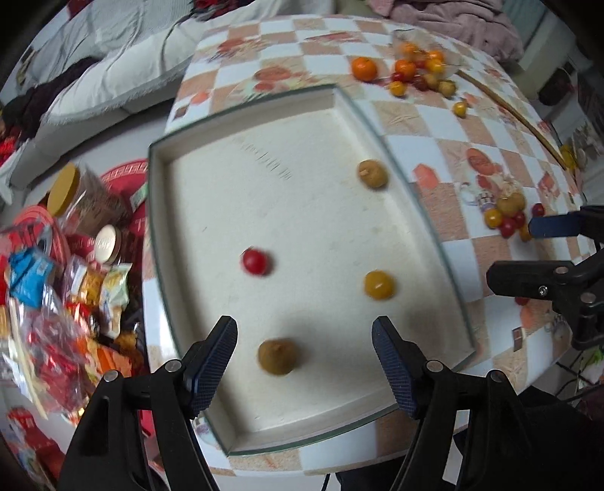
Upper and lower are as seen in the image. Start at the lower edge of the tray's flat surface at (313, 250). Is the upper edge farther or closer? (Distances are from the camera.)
farther

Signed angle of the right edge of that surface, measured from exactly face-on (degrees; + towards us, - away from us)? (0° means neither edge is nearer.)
-3

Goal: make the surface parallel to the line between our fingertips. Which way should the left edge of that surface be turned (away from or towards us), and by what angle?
turn it 1° towards us

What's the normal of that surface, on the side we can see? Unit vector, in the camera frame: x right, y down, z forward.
x=0.00, y=-0.27, z=-0.96

